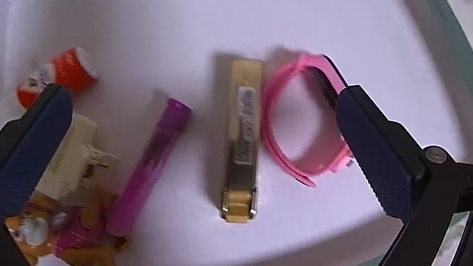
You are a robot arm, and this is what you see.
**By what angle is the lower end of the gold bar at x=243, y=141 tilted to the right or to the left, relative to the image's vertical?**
3° left.

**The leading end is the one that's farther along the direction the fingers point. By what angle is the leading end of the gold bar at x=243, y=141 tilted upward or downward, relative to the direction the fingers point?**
46° up.

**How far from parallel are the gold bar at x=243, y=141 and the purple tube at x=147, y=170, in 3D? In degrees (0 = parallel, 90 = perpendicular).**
21°.

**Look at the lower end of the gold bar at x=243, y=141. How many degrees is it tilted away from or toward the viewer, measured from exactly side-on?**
3° toward.

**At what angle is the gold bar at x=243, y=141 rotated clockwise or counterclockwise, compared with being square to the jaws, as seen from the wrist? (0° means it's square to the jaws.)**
6° CW.

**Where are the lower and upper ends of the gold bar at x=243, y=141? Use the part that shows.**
x=237, y=223 and x=246, y=59

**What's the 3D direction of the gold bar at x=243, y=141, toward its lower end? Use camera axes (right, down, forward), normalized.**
[-0.04, 1.00, -0.07]

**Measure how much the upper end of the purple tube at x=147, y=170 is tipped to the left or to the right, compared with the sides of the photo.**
28° right.

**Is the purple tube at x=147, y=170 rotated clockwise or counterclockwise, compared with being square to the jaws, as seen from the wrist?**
CW.

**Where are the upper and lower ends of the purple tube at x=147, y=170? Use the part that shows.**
x=182, y=103 and x=112, y=235

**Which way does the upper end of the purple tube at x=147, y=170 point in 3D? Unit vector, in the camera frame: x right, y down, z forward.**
[0.40, -0.91, 0.09]

